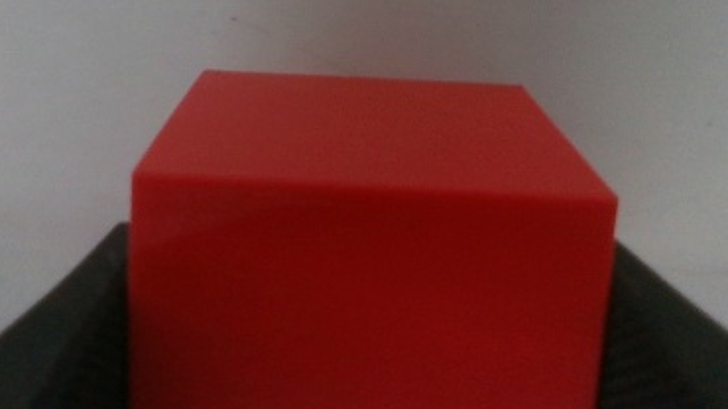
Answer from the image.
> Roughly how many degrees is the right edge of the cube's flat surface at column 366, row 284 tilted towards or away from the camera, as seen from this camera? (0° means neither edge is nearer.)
away by 2 degrees
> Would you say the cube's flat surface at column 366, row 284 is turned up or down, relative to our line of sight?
down
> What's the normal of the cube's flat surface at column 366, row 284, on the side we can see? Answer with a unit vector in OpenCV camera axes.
x=0.04, y=0.30, z=-0.95
